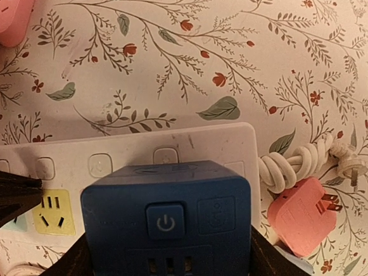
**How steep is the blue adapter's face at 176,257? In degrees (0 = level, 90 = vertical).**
4°

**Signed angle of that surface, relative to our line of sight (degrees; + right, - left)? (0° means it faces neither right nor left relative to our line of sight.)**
0

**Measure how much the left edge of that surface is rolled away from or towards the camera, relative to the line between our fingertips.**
2° away from the camera

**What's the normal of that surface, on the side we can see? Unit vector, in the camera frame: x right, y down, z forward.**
x=0.03, y=-0.05, z=-1.00

